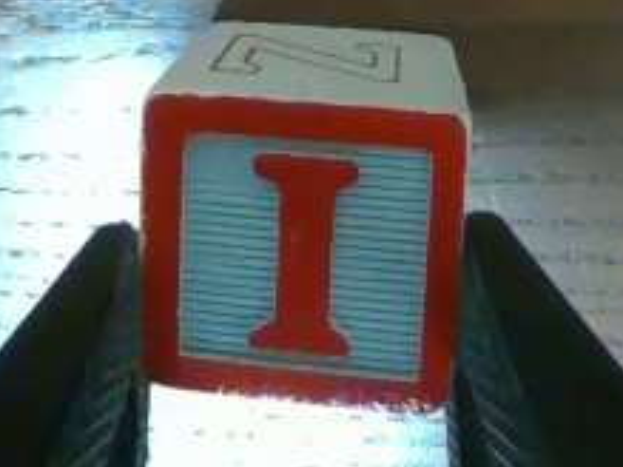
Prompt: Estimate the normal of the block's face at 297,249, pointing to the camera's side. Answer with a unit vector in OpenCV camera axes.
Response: x=-0.07, y=0.34, z=-0.94

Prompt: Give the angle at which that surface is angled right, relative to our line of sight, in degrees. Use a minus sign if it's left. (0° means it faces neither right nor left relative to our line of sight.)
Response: -5

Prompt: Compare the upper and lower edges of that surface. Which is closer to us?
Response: Upper

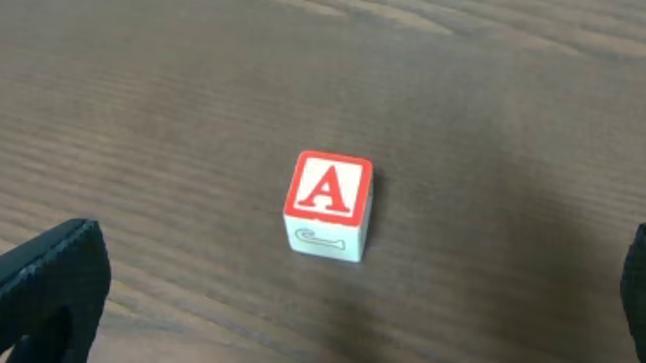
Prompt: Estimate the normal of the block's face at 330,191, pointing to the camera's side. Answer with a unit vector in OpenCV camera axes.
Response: x=-0.10, y=-0.50, z=-0.86

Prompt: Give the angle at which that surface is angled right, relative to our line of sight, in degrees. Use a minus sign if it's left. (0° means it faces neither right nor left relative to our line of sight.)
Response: -6

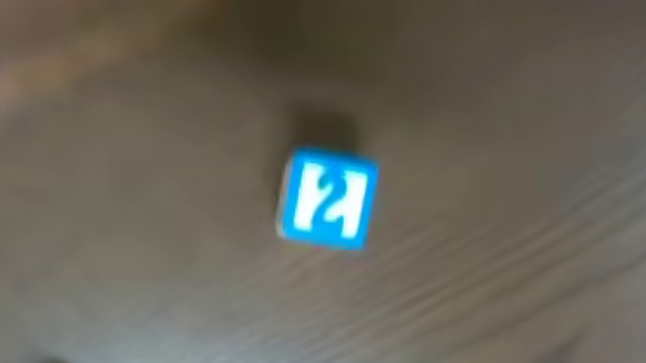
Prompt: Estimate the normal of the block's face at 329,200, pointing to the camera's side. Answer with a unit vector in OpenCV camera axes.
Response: x=0.17, y=-0.01, z=-0.99

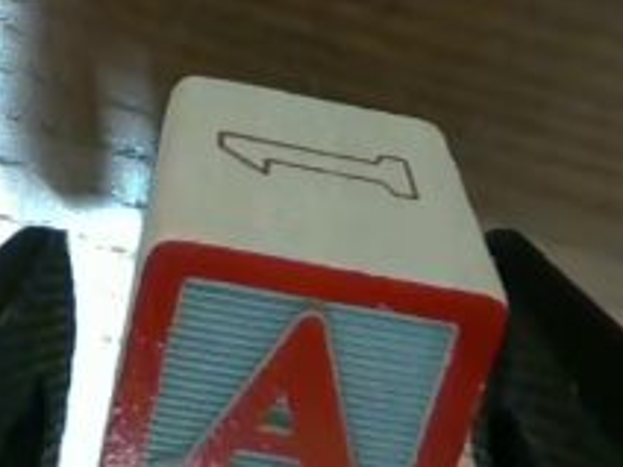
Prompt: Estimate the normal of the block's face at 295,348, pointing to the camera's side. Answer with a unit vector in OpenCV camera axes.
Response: x=0.04, y=0.56, z=-0.83

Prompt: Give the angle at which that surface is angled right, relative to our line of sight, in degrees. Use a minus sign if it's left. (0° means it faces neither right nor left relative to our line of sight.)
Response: 2

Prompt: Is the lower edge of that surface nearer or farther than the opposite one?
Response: Farther

